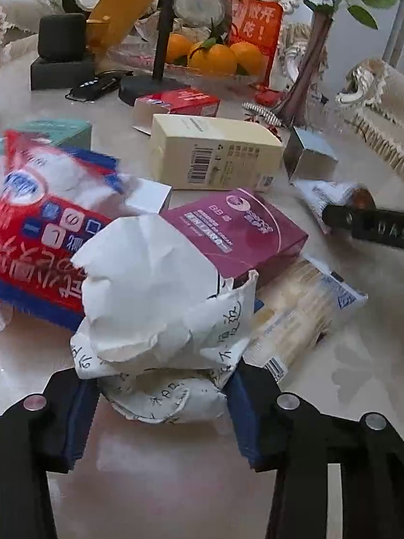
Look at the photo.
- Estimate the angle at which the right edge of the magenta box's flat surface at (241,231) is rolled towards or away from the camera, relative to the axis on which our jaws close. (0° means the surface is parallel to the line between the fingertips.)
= 8 deg away from the camera
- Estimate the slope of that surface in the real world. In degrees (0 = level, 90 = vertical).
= 1 deg
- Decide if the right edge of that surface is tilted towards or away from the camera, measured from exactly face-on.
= away from the camera
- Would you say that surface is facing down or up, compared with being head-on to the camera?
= up
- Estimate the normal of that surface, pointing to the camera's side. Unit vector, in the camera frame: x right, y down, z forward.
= x=0.25, y=-0.64, z=-0.72
